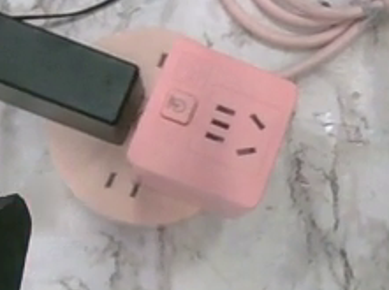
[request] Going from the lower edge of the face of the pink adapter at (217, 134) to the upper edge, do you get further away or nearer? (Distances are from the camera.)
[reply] Further away
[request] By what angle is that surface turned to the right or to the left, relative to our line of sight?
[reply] Right by 6°
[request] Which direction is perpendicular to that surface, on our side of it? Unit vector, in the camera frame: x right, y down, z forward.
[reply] x=0.07, y=-0.16, z=-0.98
